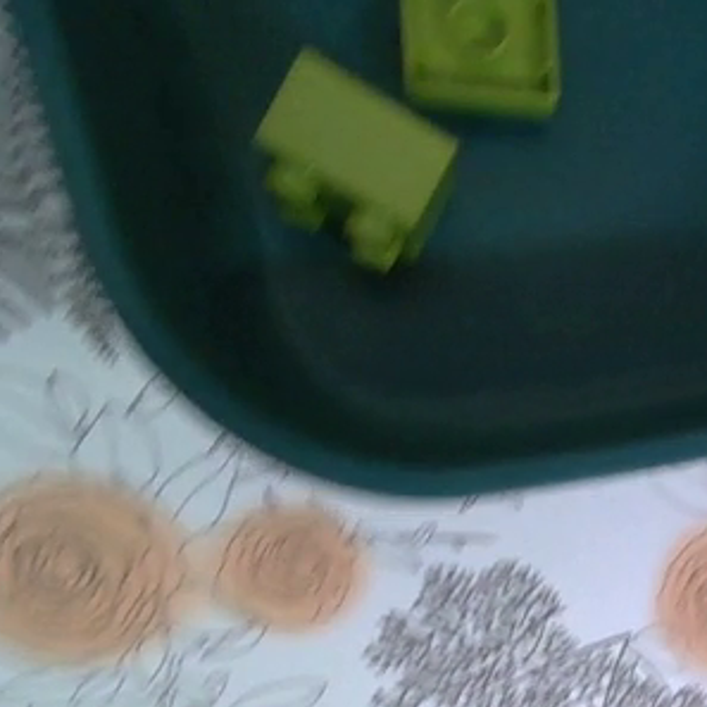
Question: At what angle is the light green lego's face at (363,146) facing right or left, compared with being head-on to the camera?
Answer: left by 2 degrees

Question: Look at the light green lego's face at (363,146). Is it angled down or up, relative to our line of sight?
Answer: up

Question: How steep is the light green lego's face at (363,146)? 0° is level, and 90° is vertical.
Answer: 1 degree

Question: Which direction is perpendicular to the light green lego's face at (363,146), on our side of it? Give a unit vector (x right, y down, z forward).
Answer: (-0.05, -0.14, -0.99)

